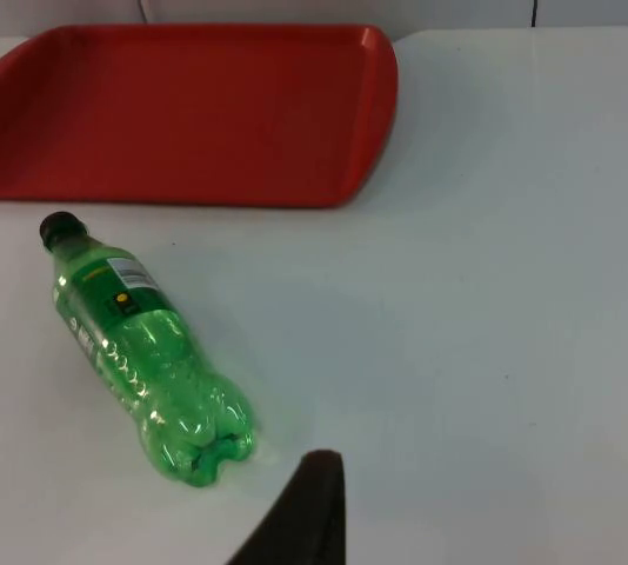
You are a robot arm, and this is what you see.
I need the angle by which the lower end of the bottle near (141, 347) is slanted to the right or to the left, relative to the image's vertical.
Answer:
34 degrees right.
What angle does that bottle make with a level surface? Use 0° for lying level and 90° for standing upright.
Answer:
5 degrees.
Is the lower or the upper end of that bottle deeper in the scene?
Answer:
Upper.
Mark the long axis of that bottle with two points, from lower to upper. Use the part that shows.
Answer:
(225, 472) and (51, 215)
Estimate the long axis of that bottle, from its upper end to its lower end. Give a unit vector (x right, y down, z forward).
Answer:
x=0.56, y=0.64, z=-0.53
